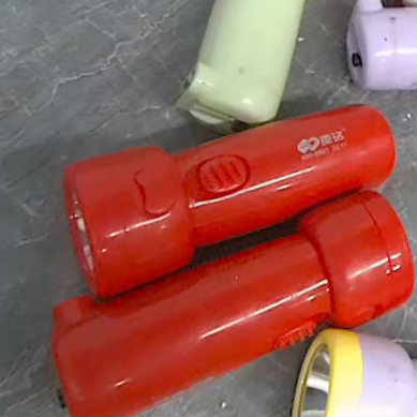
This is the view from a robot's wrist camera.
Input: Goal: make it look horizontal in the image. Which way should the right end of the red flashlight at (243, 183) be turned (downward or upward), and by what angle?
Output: turn it 20 degrees down
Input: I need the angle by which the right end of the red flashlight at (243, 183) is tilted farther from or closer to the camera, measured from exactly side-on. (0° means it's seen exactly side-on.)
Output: 21 degrees farther
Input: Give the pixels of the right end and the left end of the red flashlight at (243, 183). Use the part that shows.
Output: (391, 131) and (73, 243)
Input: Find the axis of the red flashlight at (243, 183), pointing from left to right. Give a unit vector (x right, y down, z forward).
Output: [0.91, -0.30, 0.29]
